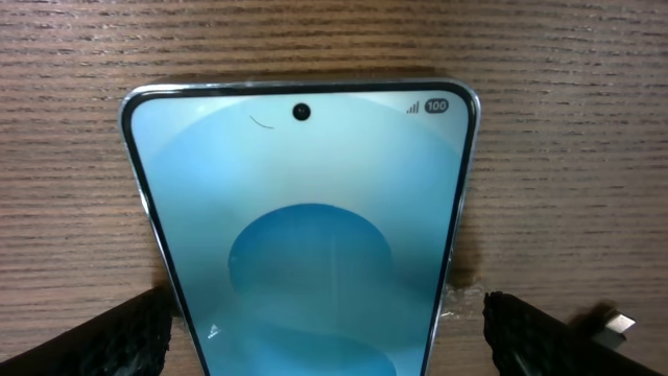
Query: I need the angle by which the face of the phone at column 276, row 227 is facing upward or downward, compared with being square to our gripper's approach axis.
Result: 0 degrees
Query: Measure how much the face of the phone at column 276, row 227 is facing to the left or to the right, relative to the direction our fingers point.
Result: right by 4 degrees
